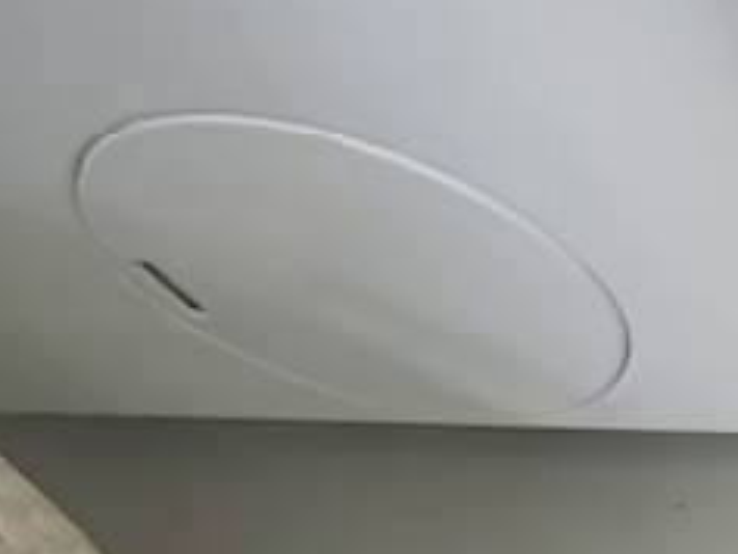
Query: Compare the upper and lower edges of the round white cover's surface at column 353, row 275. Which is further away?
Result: Lower
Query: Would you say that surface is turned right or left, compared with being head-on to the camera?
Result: Left
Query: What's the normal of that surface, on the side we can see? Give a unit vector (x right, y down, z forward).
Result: [-0.33, 0.82, -0.48]
